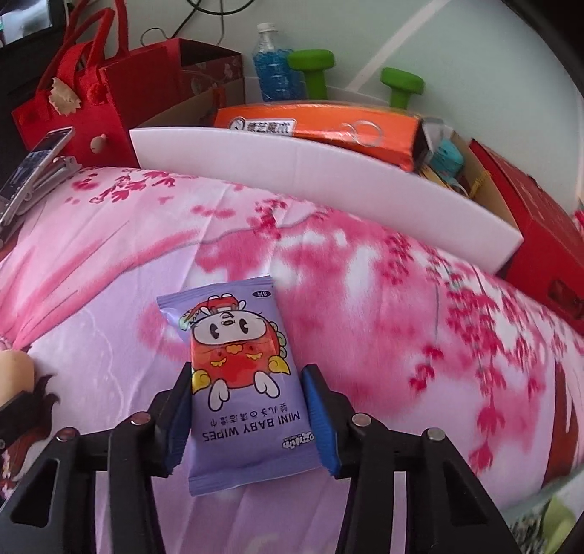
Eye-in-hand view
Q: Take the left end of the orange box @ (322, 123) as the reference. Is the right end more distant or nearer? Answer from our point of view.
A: Nearer
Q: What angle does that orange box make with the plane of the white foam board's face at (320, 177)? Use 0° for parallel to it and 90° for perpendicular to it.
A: 24 deg
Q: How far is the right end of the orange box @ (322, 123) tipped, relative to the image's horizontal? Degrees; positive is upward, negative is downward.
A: -8
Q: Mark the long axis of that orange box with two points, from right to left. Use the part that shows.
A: (428, 147) and (213, 118)
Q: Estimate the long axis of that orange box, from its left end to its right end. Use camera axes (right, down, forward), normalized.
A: [0.77, 0.43, -0.48]
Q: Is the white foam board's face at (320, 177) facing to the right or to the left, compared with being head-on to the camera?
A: Left
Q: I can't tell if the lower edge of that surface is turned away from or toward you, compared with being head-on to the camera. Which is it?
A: Away
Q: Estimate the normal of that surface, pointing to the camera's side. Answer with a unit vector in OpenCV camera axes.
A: [-0.27, 0.57, -0.78]
